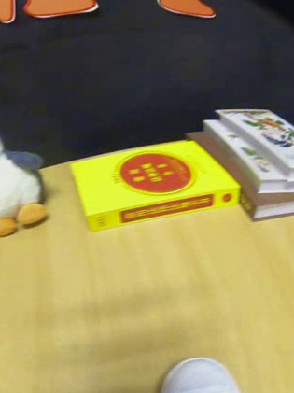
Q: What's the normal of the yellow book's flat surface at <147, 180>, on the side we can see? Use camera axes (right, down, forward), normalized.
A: [-0.06, -0.78, -0.63]
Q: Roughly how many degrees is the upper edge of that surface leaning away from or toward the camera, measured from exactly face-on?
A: away by 54 degrees
